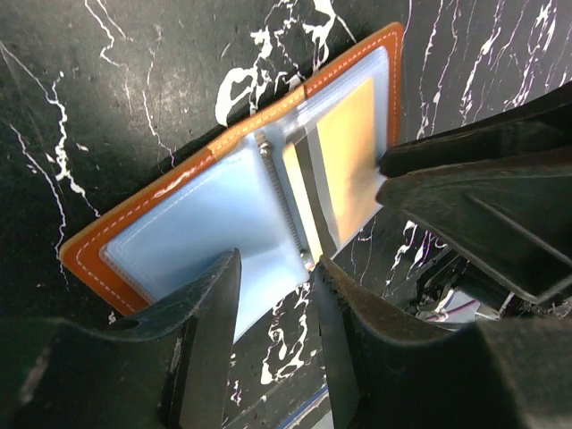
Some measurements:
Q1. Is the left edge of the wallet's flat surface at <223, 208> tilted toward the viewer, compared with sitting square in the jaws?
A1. yes

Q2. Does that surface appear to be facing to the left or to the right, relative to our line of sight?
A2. to the right

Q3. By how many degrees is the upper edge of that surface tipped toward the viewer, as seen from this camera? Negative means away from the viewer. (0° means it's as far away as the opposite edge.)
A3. 28

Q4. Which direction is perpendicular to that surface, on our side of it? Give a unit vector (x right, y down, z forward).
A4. x=0.61, y=0.42, z=-0.67

